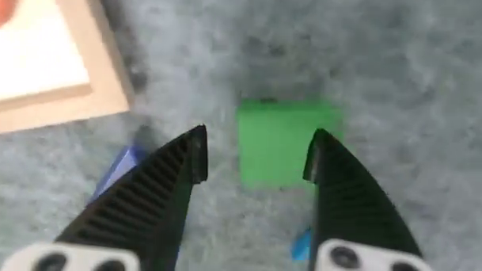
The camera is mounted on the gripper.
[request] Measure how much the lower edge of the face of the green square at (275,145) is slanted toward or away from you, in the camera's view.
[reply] 35° away from me.
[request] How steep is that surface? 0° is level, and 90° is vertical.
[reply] 2°.
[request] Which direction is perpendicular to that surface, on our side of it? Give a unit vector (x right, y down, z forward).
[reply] x=-0.01, y=0.55, z=-0.84
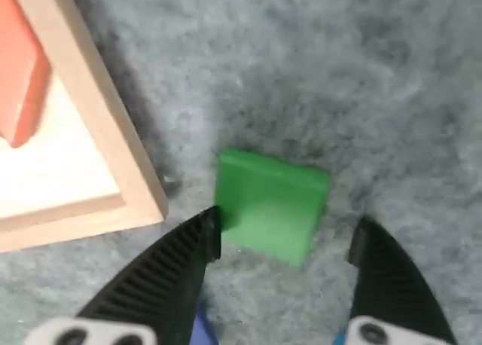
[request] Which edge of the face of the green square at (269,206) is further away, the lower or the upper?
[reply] The lower edge.
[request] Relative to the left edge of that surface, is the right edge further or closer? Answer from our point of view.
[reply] Closer.
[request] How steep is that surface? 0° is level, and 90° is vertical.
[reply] 13°.
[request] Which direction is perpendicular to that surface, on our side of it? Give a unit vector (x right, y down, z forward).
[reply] x=-0.29, y=0.51, z=-0.81
